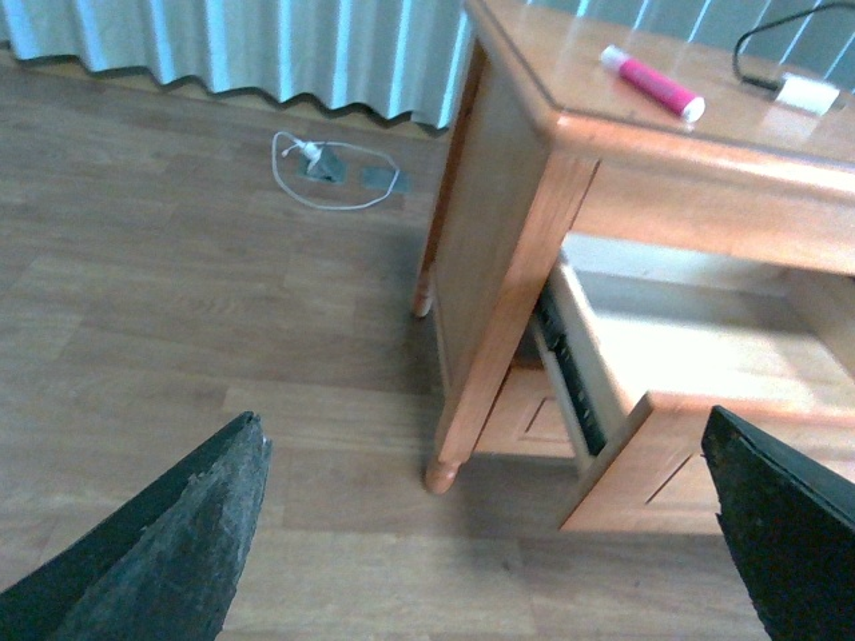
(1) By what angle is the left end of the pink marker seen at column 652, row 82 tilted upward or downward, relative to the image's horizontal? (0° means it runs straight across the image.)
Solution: 33° up.
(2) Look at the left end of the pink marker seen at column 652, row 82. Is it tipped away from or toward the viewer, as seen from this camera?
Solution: Away.
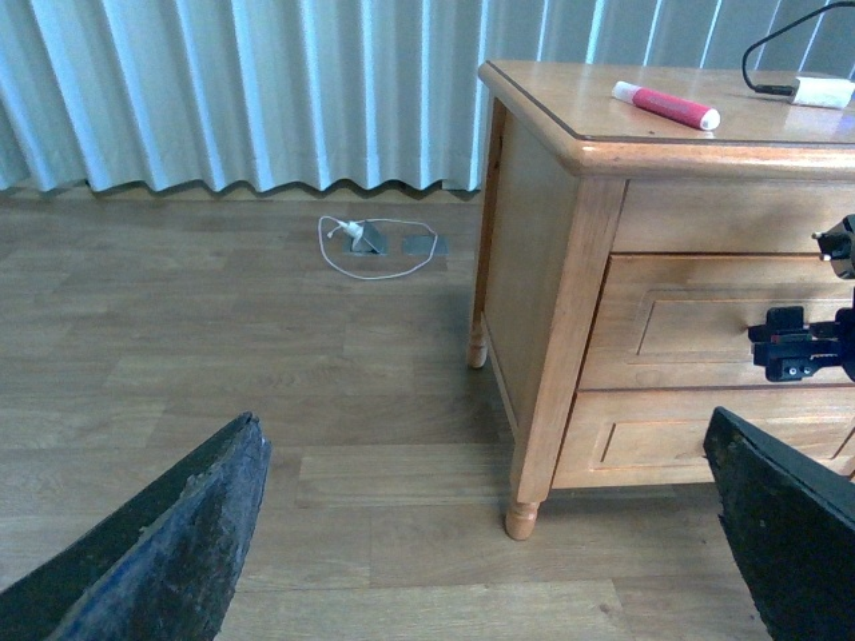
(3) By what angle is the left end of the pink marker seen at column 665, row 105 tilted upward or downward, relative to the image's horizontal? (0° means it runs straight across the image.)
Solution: 19° up.
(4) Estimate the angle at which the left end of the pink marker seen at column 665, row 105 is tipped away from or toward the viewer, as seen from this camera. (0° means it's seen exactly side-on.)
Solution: 52° away.
